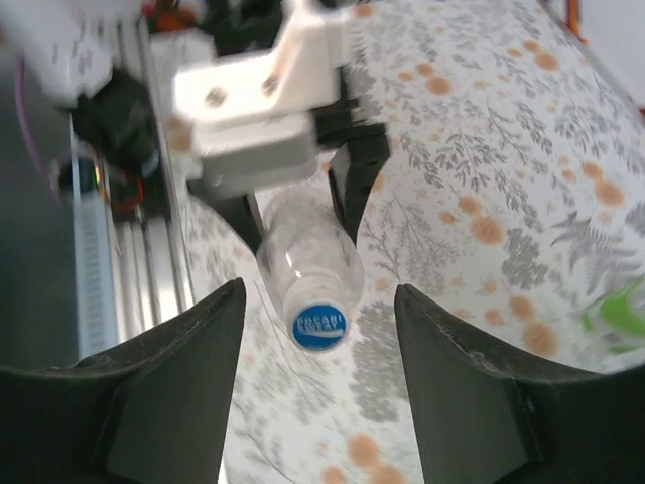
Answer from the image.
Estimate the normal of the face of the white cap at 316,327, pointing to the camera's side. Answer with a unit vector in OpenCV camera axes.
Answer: (0.09, 0.25, -0.97)
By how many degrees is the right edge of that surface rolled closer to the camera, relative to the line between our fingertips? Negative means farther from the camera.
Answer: -6
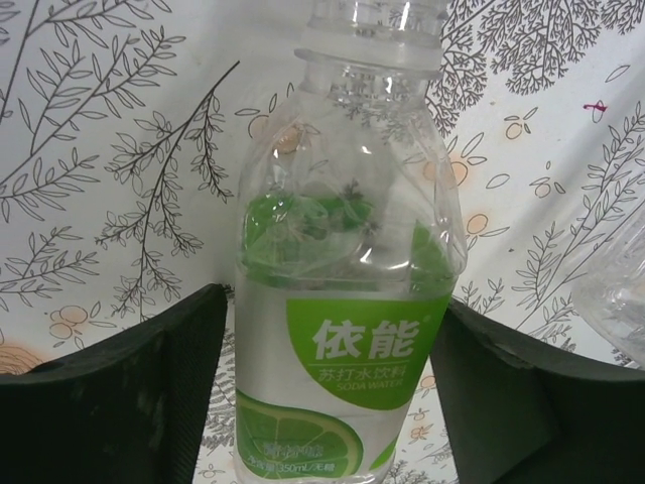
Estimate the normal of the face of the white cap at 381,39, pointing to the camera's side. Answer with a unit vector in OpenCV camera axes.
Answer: (0.13, 0.51, -0.85)
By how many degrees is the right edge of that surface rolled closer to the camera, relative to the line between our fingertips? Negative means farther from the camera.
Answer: -8
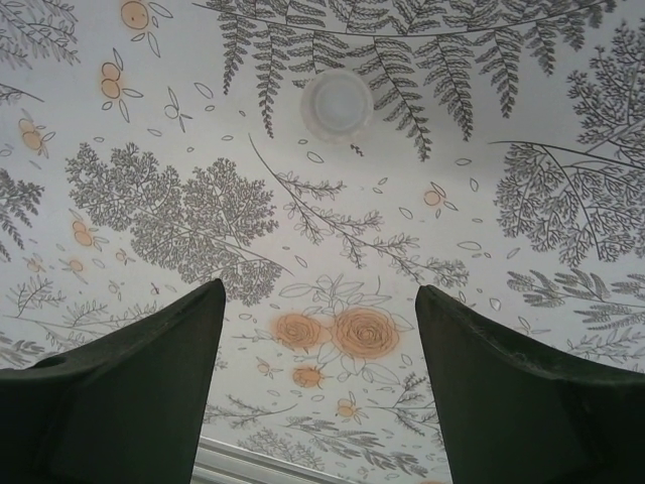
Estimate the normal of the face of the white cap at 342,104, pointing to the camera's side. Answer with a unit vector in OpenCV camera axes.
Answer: (-0.31, 0.38, -0.87)
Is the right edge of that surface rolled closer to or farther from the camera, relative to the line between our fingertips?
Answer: closer
